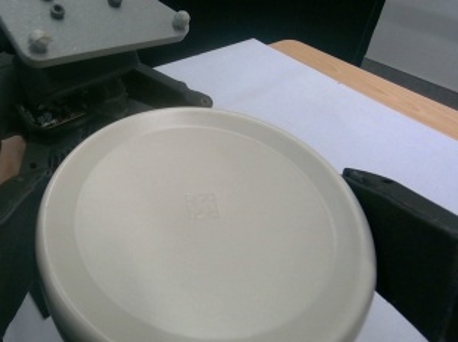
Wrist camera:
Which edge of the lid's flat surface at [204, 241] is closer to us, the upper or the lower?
lower

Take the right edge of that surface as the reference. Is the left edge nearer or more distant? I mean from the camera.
nearer

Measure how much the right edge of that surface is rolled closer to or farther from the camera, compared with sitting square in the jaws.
2° farther

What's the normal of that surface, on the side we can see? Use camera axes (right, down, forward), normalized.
[0.18, -0.64, -0.75]

